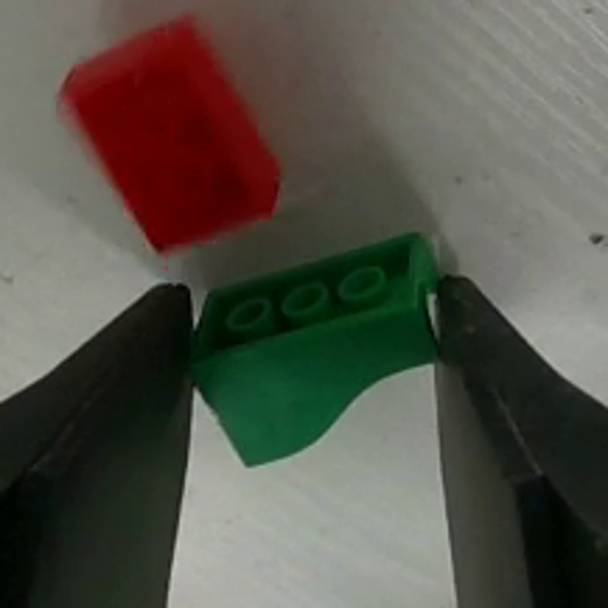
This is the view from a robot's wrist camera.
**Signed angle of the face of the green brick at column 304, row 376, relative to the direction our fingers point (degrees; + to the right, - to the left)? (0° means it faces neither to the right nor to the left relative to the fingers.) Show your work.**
Normal (right, down, forward): (-0.05, 0.64, -0.77)
Fingers: (0.02, -0.84, 0.54)
Result: -1

